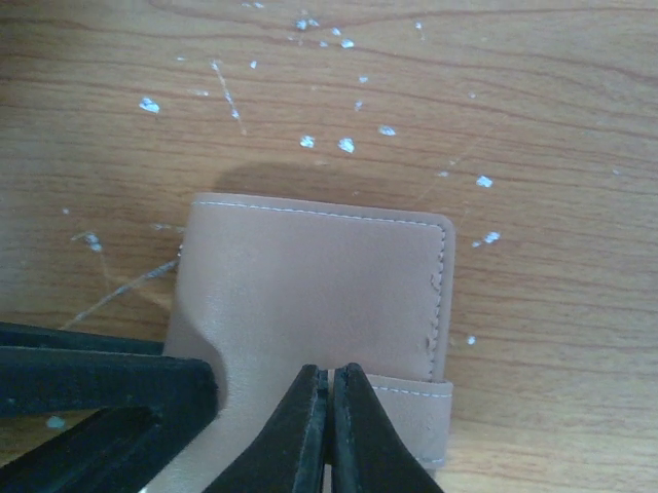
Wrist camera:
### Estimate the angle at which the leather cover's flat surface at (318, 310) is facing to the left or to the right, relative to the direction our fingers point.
3 degrees to the right

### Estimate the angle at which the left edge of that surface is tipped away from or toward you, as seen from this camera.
0 degrees

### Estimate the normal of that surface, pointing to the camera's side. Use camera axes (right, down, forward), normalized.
(0.02, -0.05, -1.00)

